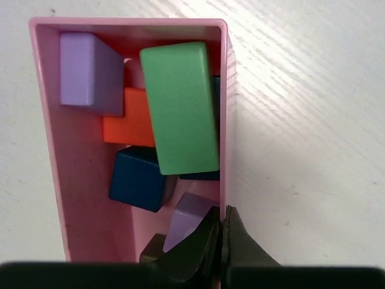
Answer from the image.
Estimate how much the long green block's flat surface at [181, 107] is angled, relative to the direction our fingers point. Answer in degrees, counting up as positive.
33

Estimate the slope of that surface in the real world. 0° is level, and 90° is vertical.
5°.

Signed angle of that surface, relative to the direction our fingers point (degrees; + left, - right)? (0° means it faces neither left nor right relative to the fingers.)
2

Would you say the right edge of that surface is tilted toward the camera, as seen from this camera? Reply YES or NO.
YES

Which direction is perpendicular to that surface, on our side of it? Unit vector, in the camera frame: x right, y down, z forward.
x=-0.17, y=0.18, z=-0.97

